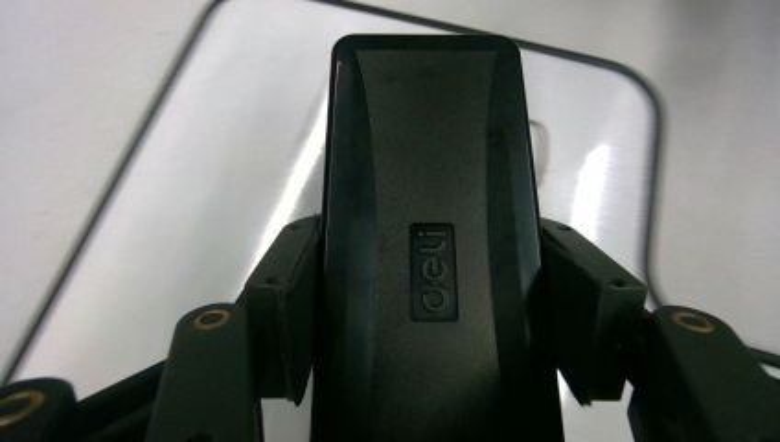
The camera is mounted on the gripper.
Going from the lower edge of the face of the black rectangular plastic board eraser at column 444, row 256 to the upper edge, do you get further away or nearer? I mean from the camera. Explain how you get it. Normal (right, down, forward): x=0.01, y=-0.29, z=-0.96
Result: further away
